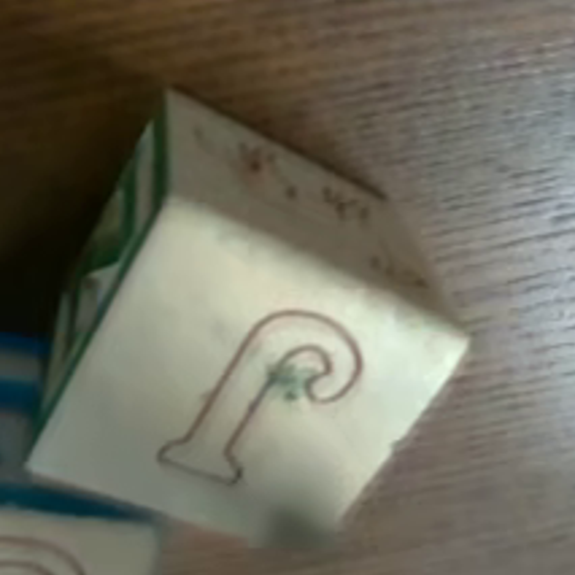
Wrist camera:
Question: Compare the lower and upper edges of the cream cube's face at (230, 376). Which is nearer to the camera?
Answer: upper

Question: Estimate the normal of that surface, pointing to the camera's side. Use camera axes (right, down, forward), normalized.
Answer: x=0.11, y=0.37, z=-0.92

